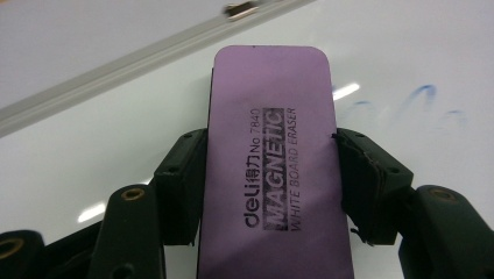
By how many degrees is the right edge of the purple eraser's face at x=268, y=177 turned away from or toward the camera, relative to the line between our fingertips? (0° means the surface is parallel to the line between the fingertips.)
0 deg

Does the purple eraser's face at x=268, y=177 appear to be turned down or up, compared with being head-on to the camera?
Up

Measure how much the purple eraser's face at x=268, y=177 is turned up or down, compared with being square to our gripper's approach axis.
39 deg up

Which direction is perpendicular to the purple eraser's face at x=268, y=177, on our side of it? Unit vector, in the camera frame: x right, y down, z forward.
[0.00, -0.37, -0.93]

